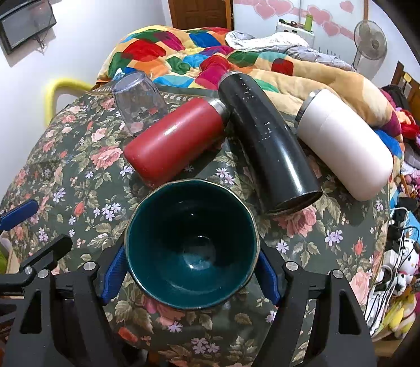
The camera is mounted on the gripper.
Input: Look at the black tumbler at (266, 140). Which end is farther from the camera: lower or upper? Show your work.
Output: Ends: lower (295, 212); upper (226, 73)
Axis, upper to lower (right, down, forward): (0.19, 0.87, -0.45)
Result: Upper.
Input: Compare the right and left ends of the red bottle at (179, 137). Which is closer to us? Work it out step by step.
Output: Ends: right (223, 104); left (137, 173)
Axis, left to right (right, down, forward): (0.69, -0.67, 0.28)
Result: Left.
